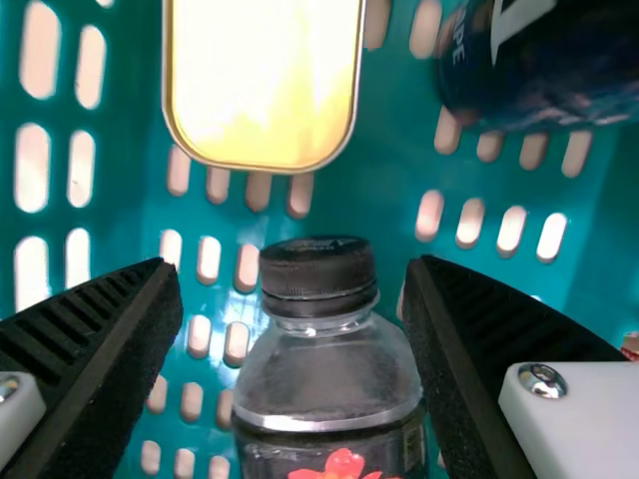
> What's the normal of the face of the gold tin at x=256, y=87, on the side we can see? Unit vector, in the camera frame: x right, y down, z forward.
(-0.01, 0.20, -0.98)
